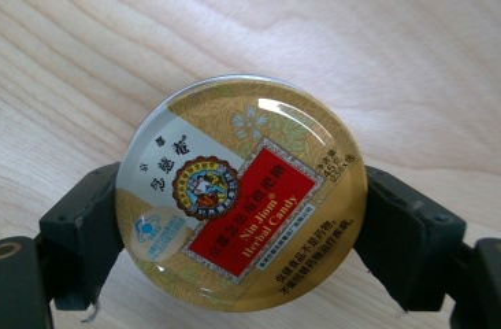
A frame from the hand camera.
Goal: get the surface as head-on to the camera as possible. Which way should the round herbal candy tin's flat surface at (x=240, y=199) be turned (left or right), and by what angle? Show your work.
Normal (right, down, forward): (0.14, 0.29, -0.95)
Result: turn it 7° left
